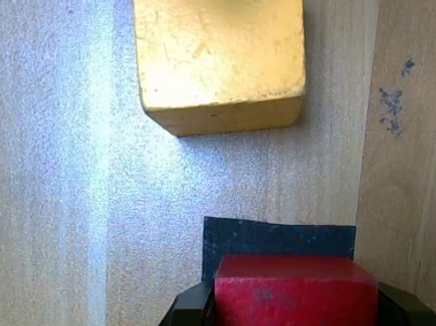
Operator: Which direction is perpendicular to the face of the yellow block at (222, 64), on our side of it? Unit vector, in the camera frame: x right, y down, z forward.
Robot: x=-0.11, y=-0.09, z=-0.99
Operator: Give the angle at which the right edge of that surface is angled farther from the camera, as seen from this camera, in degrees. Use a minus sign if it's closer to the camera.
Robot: -6
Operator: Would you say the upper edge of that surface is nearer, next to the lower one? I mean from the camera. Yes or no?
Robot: no
